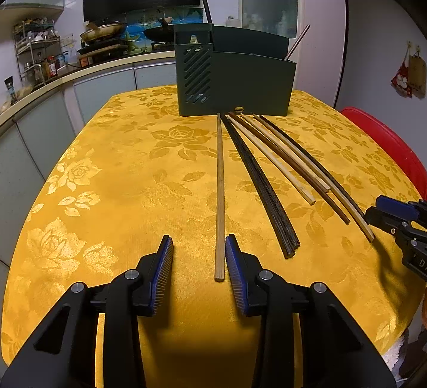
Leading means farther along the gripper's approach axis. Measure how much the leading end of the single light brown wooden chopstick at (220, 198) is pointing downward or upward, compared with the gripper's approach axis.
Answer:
31° up
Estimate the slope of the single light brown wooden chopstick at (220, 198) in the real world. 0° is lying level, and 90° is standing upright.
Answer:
1°
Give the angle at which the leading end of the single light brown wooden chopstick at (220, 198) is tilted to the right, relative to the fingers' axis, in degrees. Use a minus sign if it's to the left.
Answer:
6
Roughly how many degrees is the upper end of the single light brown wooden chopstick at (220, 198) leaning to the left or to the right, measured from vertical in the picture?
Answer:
0°
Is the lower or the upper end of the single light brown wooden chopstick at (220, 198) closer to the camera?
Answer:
lower
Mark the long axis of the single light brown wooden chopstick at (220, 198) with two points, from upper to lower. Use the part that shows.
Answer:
(218, 114) and (219, 282)
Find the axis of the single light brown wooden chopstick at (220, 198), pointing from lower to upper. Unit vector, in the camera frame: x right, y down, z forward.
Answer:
x=0.02, y=-0.71, z=0.70
